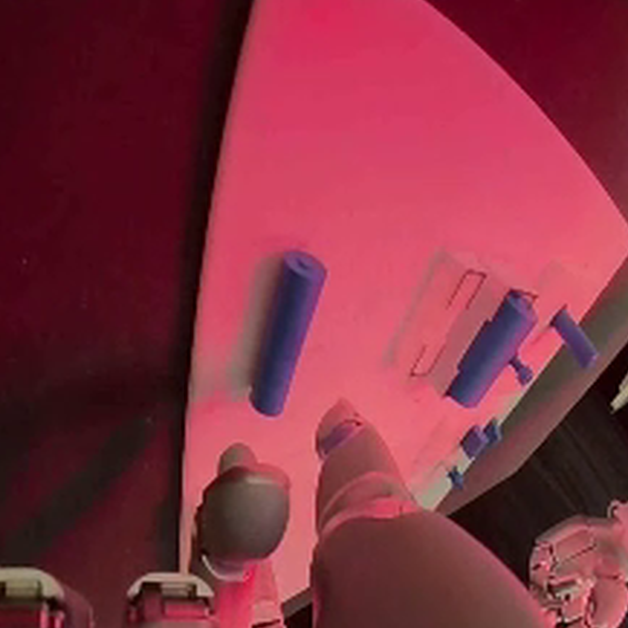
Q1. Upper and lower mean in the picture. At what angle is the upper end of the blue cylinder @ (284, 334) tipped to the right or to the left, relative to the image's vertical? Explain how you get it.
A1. Ends: upper (308, 254); lower (262, 413)
Result: right by 16°

